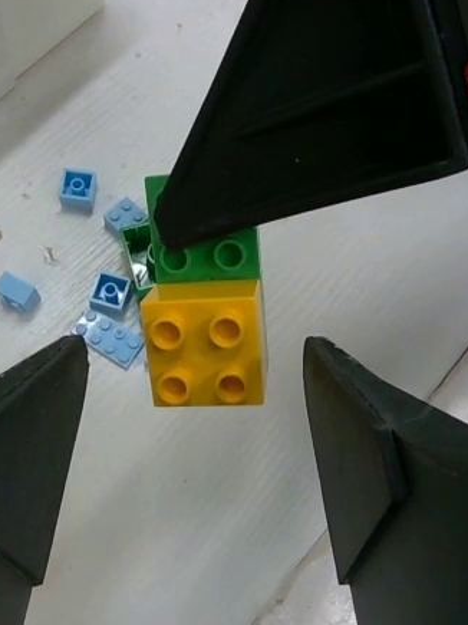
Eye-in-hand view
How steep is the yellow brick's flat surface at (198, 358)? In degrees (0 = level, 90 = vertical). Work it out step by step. Normal (right, down, forward): (-0.09, 0.21, -0.97)
Up: (0.14, -0.27, -0.95)
Result: 31°
